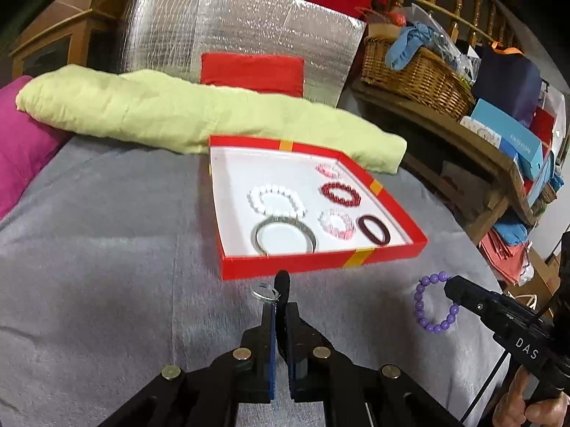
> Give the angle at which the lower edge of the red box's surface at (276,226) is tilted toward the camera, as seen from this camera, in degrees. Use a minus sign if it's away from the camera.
49
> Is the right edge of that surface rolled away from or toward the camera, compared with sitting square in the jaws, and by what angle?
Away by 11°
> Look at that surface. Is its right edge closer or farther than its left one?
Farther
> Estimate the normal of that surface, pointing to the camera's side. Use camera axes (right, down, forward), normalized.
x=0.23, y=-0.77, z=-0.59
